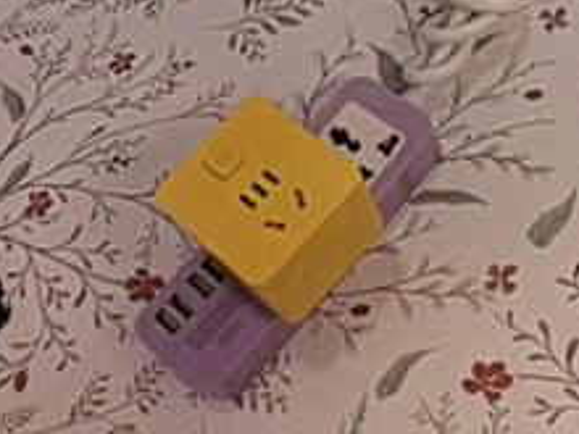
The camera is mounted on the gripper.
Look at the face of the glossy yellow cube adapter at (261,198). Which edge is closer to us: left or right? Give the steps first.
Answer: Normal (right, down, forward): x=-0.22, y=-0.34, z=-0.92
Result: right
